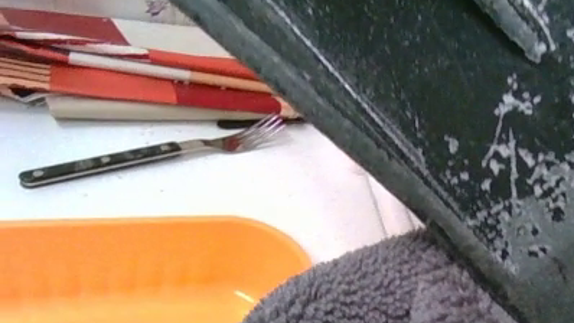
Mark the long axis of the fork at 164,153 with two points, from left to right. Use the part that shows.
18,177 and 286,132
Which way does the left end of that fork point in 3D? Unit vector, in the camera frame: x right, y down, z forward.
[-0.80, 0.19, -0.57]
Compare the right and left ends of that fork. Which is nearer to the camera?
left
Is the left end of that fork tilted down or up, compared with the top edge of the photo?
down
